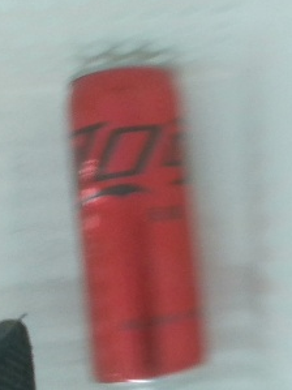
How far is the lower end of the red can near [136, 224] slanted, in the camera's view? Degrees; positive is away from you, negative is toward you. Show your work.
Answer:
Ends: lower [152, 382]; upper [121, 67]
Axis, upper to lower (right, down, forward): x=0.10, y=0.98, z=-0.18
Result: -8
